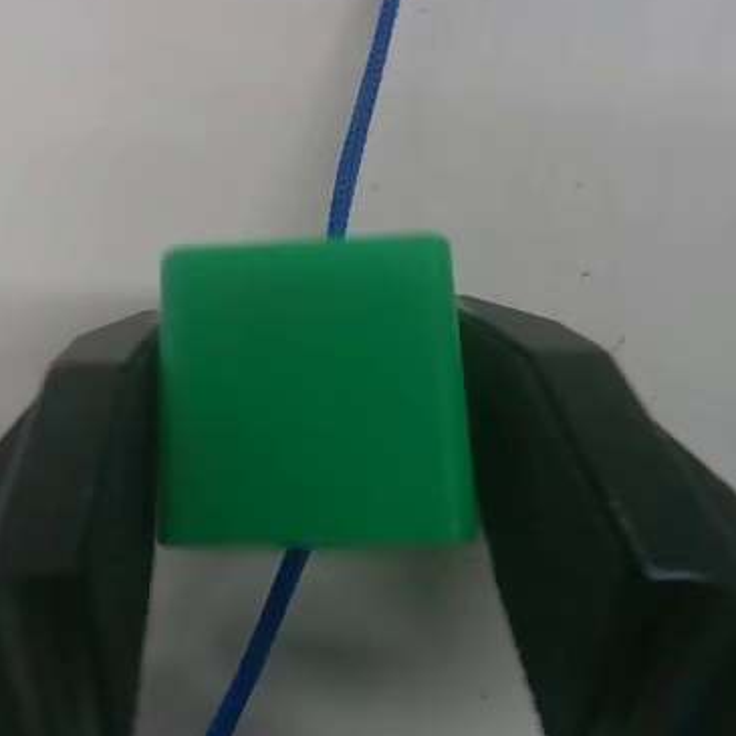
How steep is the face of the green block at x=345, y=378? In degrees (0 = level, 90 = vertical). 6°
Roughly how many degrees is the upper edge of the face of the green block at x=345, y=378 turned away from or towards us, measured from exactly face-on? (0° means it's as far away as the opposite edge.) away by 11°
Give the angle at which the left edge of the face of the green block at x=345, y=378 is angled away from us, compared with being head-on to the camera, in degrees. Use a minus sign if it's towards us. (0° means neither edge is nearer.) -2
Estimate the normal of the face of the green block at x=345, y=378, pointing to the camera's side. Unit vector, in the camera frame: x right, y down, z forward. x=0.06, y=-0.20, z=-0.98
